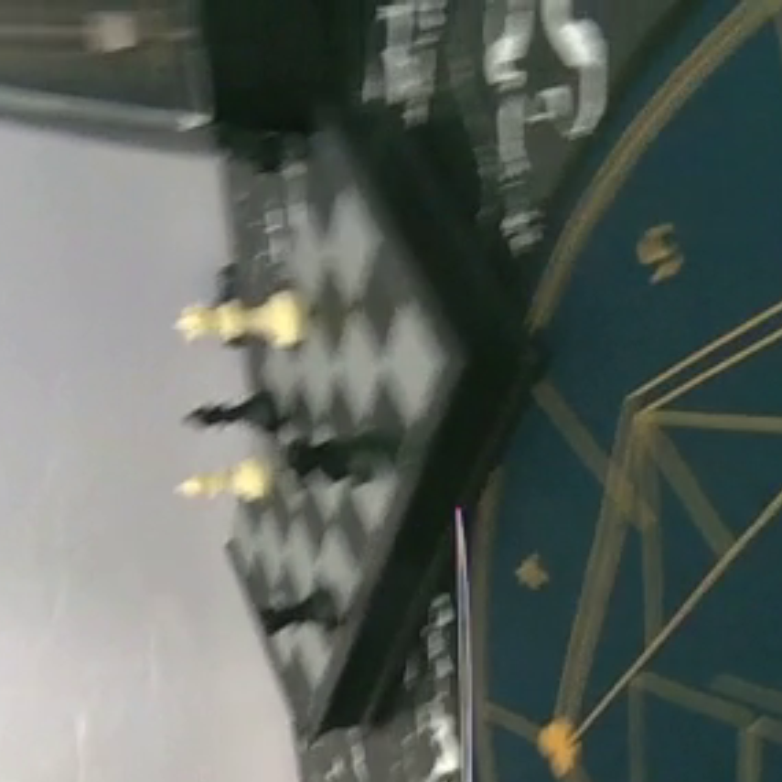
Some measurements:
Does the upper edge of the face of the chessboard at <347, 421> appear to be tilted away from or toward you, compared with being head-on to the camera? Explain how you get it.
Normal (right, down, forward): x=-0.90, y=0.08, z=-0.44
Result: toward me
